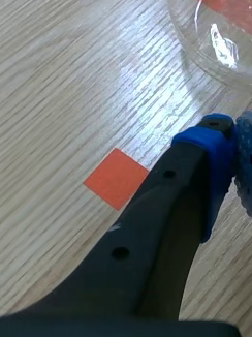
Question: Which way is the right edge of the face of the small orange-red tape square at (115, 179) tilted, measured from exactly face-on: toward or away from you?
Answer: toward

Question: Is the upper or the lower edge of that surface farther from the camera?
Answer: upper

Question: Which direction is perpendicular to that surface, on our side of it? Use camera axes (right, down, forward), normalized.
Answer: x=-0.24, y=-0.34, z=-0.91

